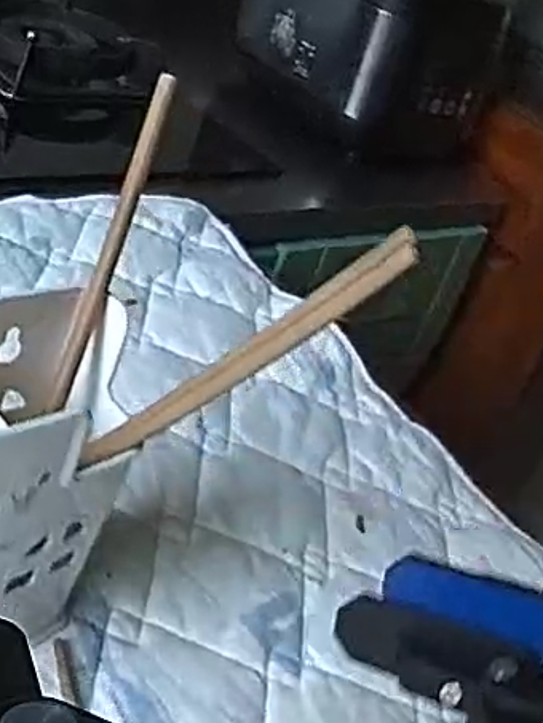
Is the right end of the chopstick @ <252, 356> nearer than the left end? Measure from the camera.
yes
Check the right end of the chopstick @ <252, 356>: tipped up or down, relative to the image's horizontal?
up
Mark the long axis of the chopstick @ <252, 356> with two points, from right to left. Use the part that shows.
<418, 240> and <80, 466>
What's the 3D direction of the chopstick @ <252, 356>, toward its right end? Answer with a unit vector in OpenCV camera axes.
[0.80, -0.51, -0.32]
